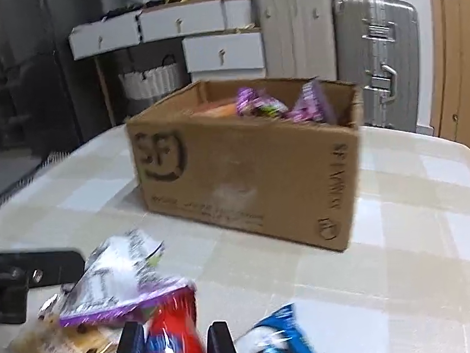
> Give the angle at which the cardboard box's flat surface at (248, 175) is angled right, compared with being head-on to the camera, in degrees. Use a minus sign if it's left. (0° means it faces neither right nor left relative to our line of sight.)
-24
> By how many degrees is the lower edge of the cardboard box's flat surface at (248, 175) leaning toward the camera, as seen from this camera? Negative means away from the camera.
-28
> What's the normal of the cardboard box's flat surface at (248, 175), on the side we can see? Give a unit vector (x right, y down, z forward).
x=-0.39, y=0.44, z=-0.81
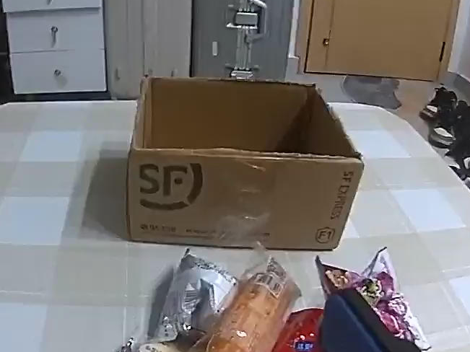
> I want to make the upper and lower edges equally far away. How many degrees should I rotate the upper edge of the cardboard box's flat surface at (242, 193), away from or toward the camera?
Turn it away from the camera by 36°
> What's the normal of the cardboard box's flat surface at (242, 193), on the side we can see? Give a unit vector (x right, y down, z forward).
x=0.04, y=0.55, z=-0.83
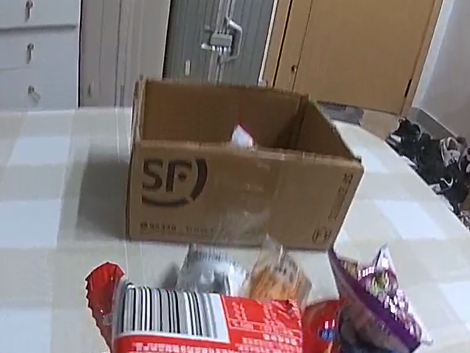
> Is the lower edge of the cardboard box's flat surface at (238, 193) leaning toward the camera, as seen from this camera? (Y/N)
N
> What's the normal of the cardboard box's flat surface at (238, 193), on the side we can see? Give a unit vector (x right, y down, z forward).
x=0.12, y=0.48, z=-0.87
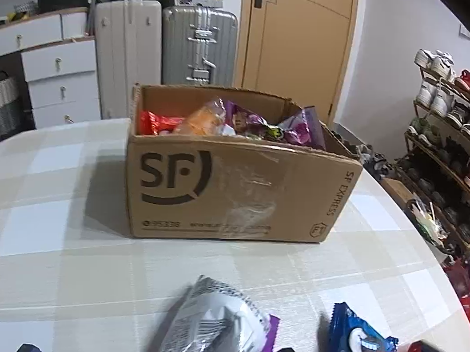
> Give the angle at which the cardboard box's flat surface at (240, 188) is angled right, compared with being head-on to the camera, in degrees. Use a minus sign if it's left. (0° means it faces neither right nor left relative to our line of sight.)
14
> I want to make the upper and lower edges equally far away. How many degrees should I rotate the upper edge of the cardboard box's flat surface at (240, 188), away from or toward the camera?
Turn it away from the camera by 38°
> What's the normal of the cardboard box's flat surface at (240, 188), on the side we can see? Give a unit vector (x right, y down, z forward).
x=0.19, y=0.57, z=-0.80
